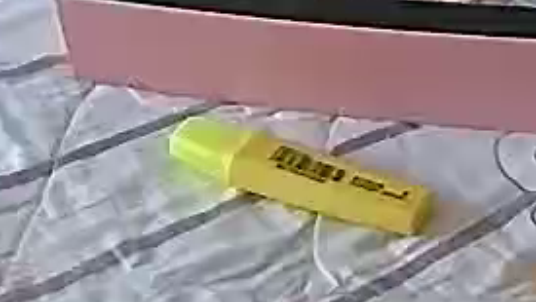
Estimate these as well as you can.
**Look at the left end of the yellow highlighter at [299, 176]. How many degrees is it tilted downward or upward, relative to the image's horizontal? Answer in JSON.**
{"direction": "up", "degrees": 18}

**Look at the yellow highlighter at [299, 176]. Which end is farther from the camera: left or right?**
left

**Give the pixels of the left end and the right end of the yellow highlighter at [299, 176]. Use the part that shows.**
[171, 132] and [428, 216]

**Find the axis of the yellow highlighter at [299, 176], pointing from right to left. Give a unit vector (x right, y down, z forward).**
x=-0.88, y=-0.29, z=0.37

